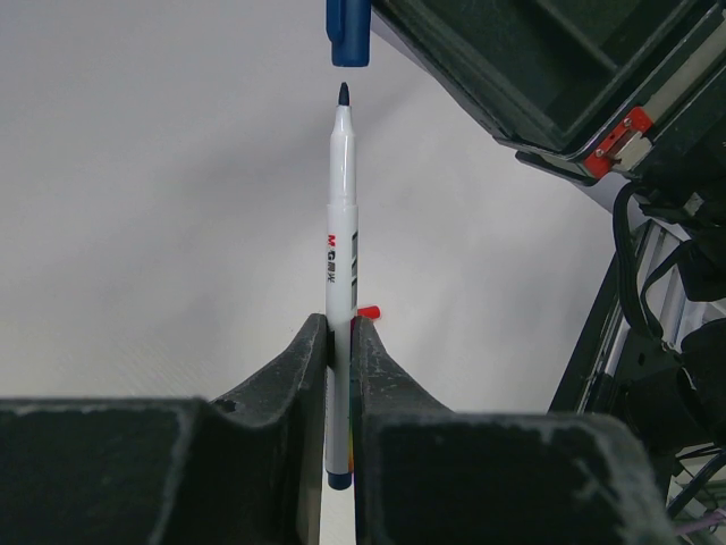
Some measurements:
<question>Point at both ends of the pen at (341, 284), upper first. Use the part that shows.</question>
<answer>(346, 83) and (337, 489)</answer>
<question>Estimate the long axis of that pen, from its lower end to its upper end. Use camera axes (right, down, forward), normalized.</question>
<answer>x=0.03, y=-0.99, z=-0.10</answer>
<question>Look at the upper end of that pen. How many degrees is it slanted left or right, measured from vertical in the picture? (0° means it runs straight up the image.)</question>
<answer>Right by 1°.</answer>
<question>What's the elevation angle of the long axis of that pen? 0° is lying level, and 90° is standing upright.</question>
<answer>36°.</answer>
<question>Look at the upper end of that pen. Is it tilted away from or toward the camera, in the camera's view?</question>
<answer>Toward.</answer>
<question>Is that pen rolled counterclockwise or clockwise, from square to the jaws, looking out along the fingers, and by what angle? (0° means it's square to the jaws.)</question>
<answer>Clockwise by 2°.</answer>
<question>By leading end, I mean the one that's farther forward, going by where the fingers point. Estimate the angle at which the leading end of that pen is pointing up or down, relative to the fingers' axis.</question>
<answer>Up by 46°.</answer>
